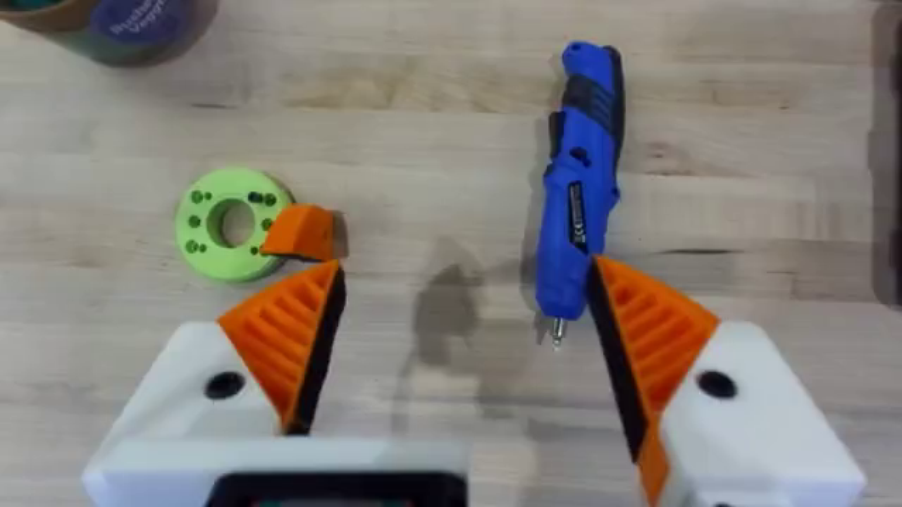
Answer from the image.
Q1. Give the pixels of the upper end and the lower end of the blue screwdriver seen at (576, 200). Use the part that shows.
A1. (603, 43) and (552, 346)

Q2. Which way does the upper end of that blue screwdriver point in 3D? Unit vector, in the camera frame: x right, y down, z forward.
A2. x=0.19, y=-0.97, z=0.12

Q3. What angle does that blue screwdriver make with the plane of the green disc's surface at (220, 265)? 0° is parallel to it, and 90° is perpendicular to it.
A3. 3 degrees

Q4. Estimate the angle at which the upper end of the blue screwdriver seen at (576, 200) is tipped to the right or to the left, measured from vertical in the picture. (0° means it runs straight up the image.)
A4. 9 degrees right

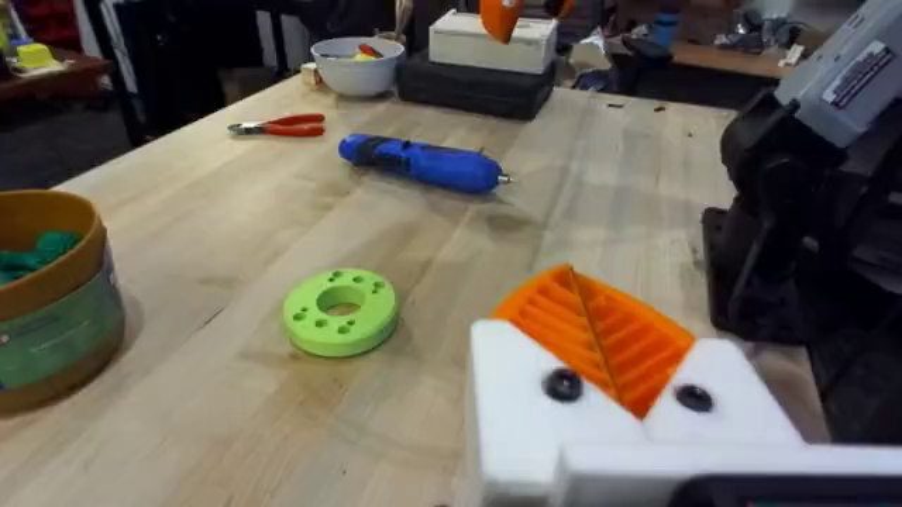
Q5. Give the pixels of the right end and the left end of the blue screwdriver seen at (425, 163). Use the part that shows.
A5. (509, 183) and (339, 143)

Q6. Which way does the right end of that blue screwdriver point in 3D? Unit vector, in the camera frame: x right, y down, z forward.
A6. x=0.89, y=0.27, z=-0.36

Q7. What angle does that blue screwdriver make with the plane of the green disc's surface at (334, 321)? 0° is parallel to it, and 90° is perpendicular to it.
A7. 1 degree

